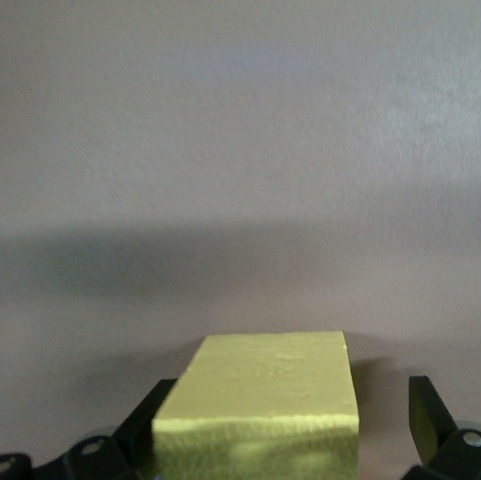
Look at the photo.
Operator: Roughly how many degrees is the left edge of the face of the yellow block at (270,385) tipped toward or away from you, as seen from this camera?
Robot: 6 degrees away
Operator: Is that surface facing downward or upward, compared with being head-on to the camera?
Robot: up
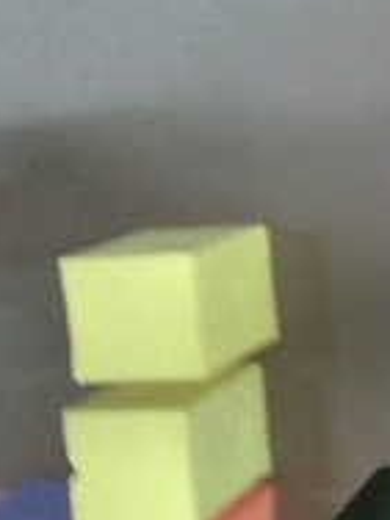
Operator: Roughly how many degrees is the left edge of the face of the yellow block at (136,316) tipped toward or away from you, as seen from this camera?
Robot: 36 degrees away
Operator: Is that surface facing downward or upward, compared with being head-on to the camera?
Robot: down
